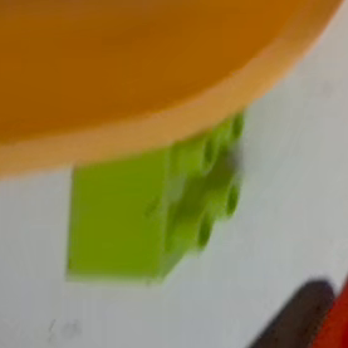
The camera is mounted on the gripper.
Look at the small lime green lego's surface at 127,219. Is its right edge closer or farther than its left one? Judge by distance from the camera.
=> closer
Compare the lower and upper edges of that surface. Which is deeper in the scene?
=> lower
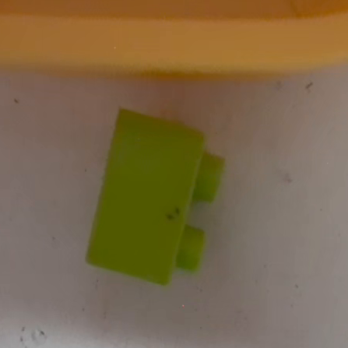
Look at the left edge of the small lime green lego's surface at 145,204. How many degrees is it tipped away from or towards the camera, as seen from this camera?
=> 5° away
